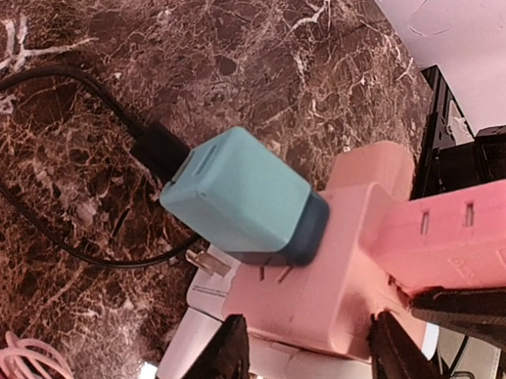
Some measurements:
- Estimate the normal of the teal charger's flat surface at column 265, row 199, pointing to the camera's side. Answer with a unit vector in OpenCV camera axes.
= (0.51, -0.16, -0.84)
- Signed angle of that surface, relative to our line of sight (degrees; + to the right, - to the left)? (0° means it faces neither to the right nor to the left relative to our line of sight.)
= 33
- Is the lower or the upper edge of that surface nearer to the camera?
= Lower.
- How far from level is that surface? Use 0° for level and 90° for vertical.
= 5°.
